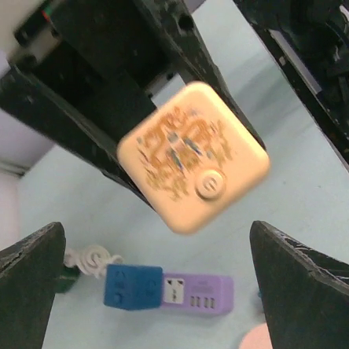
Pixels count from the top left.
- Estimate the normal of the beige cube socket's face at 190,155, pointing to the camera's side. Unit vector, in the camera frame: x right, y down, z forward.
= x=-0.18, y=-0.07, z=-0.98
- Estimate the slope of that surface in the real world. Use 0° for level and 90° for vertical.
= 31°
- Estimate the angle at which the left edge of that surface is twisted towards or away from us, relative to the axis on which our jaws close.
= away from us by 12°
